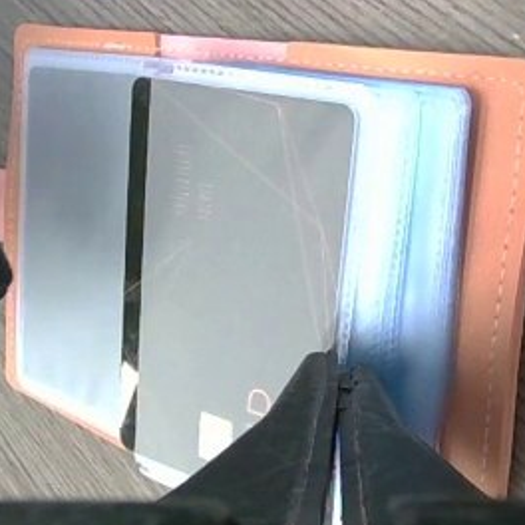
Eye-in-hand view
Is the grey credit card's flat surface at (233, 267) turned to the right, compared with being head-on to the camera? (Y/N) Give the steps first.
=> Normal (right, down, forward): x=-0.66, y=0.08, z=-0.74
Result: N
